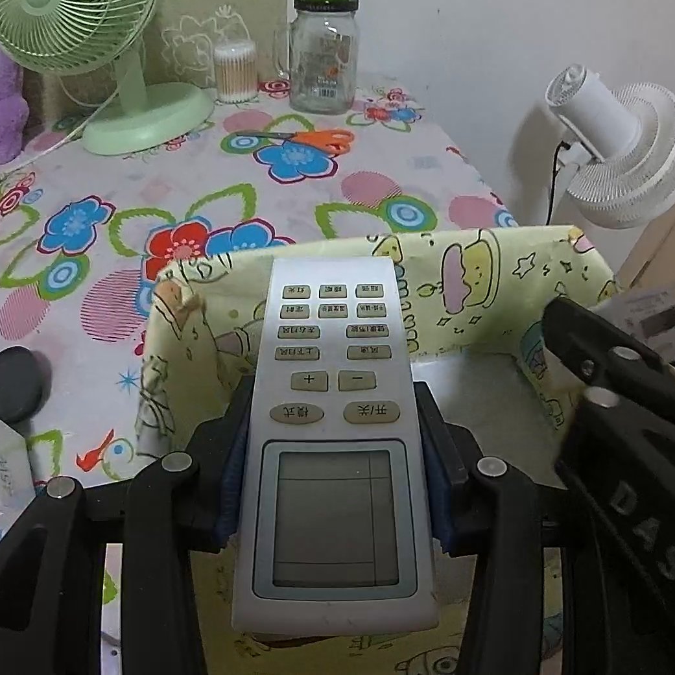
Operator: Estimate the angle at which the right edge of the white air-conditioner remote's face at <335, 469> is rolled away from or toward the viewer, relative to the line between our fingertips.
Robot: toward by 2°
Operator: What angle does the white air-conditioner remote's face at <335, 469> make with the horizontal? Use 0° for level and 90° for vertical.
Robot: 7°
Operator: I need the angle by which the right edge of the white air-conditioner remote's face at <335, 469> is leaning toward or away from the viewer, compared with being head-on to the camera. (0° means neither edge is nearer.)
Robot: toward by 1°
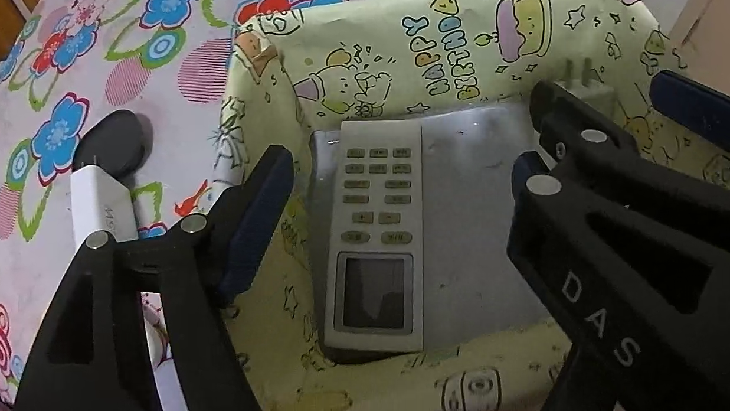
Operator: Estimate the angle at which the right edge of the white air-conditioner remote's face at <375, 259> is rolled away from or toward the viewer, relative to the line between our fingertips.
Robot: toward by 3°
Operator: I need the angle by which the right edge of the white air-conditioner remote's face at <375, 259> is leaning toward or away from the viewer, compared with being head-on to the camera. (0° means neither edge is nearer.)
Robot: toward by 6°
